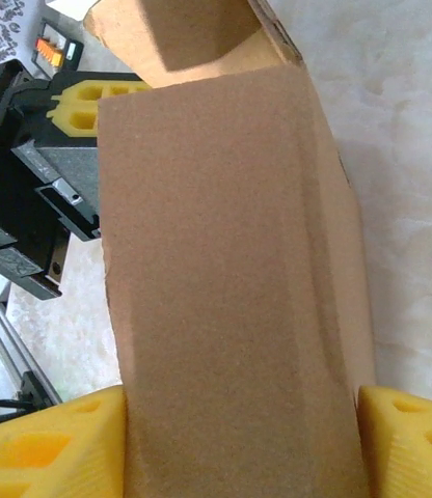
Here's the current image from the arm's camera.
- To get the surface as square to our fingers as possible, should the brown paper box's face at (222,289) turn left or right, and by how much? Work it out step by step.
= Normal (right, down, forward): (-0.25, -0.10, -0.96)
Fingers: (0.06, -0.43, 0.90)
Result: Turn it right by 12 degrees.
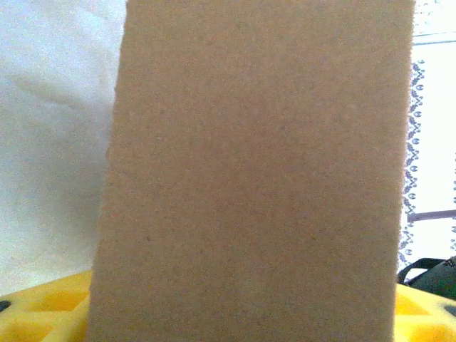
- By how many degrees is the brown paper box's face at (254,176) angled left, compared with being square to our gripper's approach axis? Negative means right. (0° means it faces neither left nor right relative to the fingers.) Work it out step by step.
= Normal (right, down, forward): (-0.02, -0.02, -1.00)
Fingers: (-0.01, -0.43, 0.90)
Result: 2
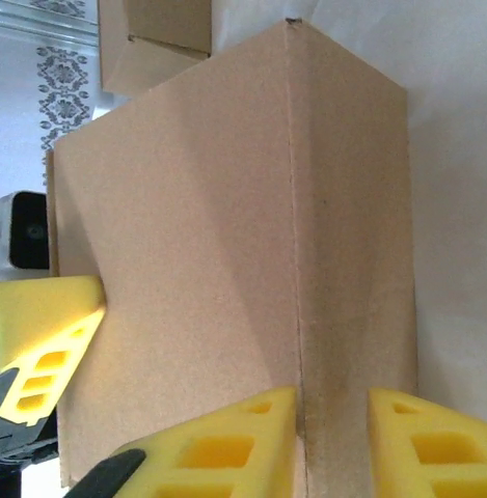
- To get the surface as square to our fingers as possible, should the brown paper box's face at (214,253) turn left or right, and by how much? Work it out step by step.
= Normal (right, down, forward): (-0.75, 0.02, -0.66)
Fingers: (0.19, -0.43, 0.89)
Result: Turn it right by 39 degrees.
